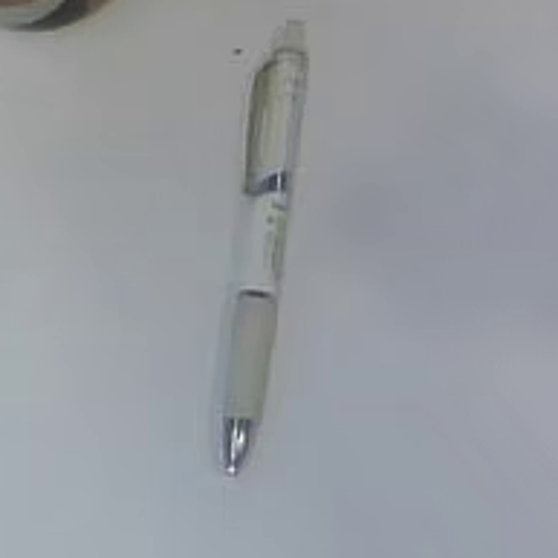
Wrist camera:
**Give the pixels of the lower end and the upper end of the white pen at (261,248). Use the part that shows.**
(235,473) and (287,20)

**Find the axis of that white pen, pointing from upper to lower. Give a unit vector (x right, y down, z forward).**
[-0.10, 0.94, -0.33]

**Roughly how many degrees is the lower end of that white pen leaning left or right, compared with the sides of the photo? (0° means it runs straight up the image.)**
Left by 7°

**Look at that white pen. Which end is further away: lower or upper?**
Upper

